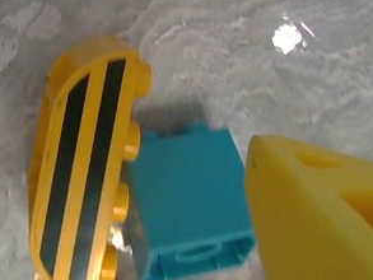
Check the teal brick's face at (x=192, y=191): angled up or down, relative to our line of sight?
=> up
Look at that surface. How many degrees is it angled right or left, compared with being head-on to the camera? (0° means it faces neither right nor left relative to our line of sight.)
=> 8 degrees right
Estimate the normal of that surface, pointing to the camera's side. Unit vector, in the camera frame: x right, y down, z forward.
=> (0.11, -0.46, -0.88)
